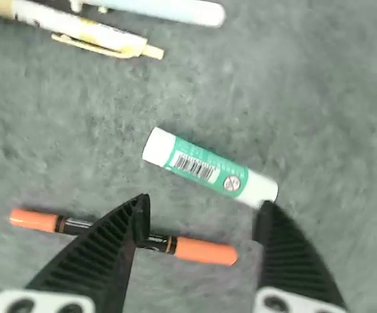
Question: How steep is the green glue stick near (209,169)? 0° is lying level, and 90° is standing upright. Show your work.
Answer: Ends: right (274,200); left (147,141)
Axis, left to right (right, down, forward): x=0.88, y=0.41, z=0.23
Up: x=0.14, y=0.21, z=-0.97
Result: 1 deg

